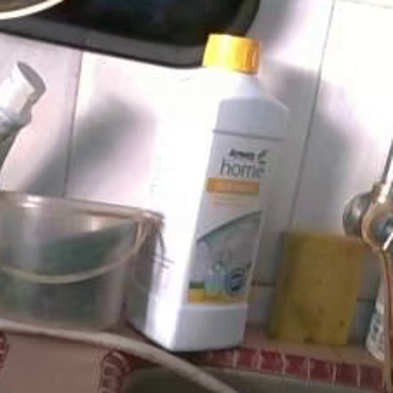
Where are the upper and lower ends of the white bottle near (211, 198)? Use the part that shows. (241, 38) and (182, 352)
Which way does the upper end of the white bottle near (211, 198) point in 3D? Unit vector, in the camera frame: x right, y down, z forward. [0.18, -0.98, -0.10]
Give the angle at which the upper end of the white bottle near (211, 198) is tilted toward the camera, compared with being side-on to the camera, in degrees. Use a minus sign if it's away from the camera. 6
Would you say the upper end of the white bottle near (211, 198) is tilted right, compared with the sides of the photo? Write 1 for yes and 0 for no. 1
